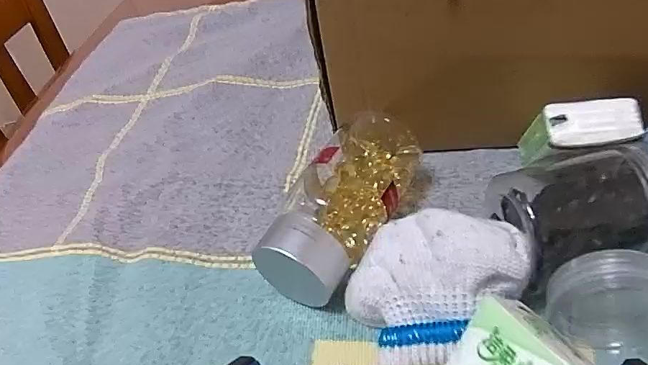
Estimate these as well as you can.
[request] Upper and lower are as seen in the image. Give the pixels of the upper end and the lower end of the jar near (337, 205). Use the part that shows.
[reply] (397, 121) and (279, 291)
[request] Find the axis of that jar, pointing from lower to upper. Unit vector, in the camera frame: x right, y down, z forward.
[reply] (0.48, -0.65, 0.59)
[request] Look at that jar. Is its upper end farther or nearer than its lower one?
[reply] farther
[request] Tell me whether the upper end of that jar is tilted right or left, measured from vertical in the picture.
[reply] right
